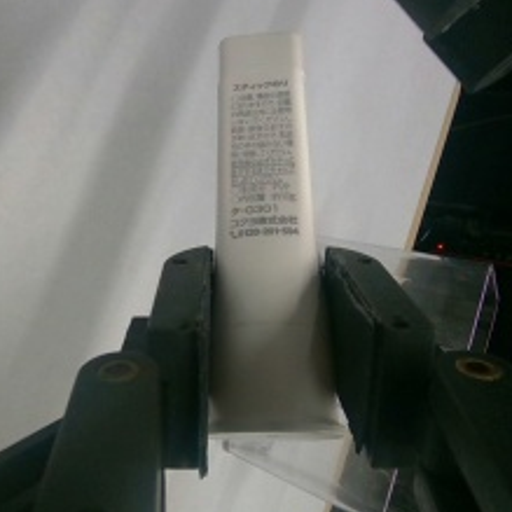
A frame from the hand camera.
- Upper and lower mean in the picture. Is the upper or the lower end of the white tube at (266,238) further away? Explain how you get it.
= Ends: upper (259,36); lower (273,434)
Axis, lower to upper (right, down, forward): x=-0.03, y=-0.95, z=0.32
Result: the upper end
